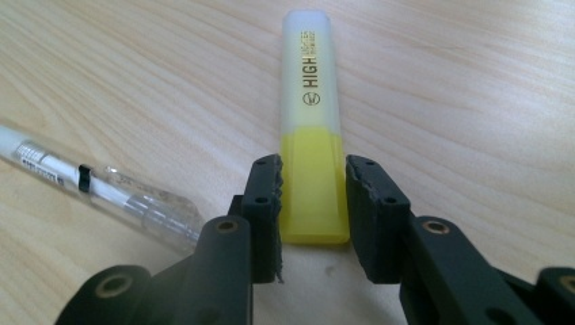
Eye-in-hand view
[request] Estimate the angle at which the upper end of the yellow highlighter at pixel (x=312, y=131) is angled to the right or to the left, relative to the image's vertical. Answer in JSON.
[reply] {"direction": "left", "degrees": 2}
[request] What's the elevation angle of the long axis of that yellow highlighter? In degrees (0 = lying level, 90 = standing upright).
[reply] 3°
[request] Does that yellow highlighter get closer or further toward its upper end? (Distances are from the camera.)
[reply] further
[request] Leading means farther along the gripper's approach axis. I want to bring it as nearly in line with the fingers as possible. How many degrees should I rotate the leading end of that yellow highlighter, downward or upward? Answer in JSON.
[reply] {"turn": "down", "degrees": 45}
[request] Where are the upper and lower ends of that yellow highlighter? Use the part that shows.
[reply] (x=308, y=10) and (x=315, y=243)
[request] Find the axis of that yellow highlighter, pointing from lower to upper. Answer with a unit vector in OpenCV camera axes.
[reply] x=0.01, y=-0.89, z=0.45
